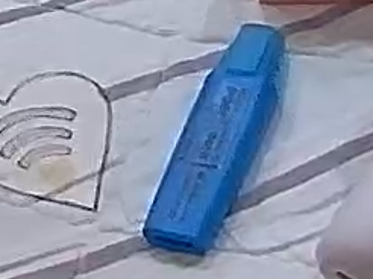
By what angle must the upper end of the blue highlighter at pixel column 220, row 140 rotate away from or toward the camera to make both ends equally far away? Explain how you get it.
Ends: upper column 273, row 27; lower column 166, row 251
Axis, lower to upper (right, down, forward): (0.37, -0.77, 0.52)
Result: turn it toward the camera by 33°
